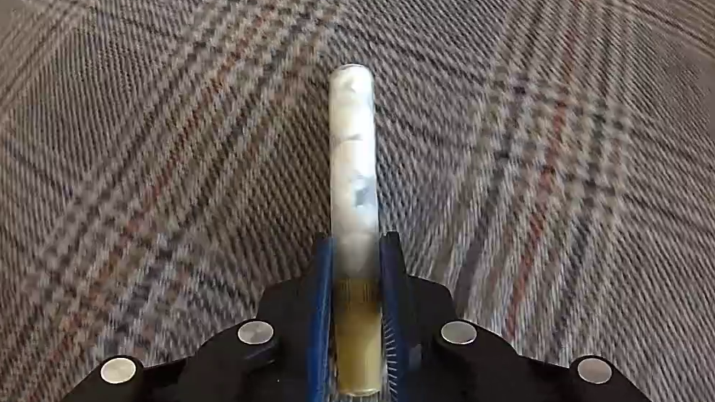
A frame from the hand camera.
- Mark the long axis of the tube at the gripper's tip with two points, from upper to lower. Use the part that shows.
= (349, 64) and (360, 397)
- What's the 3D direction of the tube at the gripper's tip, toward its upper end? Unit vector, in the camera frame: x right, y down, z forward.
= (-0.04, -0.95, 0.31)
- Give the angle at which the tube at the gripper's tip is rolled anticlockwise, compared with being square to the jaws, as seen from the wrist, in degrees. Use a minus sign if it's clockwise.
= 2
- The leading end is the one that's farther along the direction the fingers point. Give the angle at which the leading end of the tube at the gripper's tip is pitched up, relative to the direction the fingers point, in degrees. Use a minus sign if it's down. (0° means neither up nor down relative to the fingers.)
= 50
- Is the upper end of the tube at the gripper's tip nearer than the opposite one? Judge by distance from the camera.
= No.
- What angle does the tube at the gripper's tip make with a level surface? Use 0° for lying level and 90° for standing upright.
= 3 degrees.
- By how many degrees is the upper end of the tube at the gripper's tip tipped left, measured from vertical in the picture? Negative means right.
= 2
